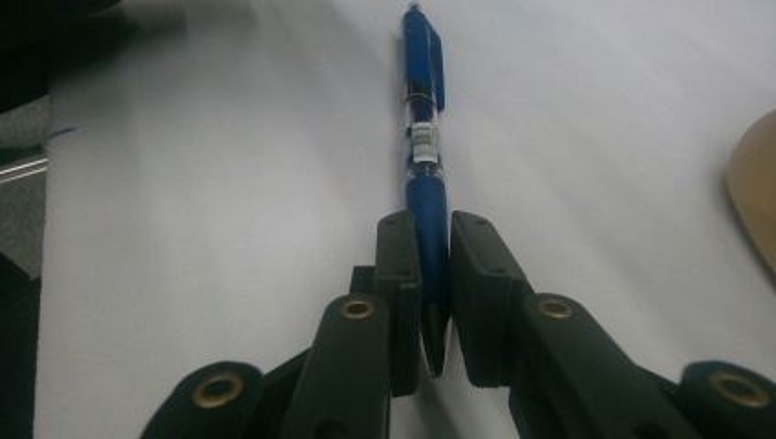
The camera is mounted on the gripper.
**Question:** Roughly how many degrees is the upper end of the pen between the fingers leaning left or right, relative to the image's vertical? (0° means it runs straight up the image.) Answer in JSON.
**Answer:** {"direction": "left", "degrees": 3}

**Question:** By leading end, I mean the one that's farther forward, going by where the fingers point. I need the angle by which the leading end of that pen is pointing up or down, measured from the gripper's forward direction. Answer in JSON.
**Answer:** {"direction": "up", "degrees": 40}

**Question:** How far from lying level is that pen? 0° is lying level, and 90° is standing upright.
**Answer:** 1 deg

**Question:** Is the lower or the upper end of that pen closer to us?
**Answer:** The lower end

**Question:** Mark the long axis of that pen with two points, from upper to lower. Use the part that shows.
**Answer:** x=418, y=3 and x=437, y=375

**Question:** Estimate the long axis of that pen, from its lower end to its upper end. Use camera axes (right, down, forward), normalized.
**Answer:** x=0.01, y=-0.84, z=0.54

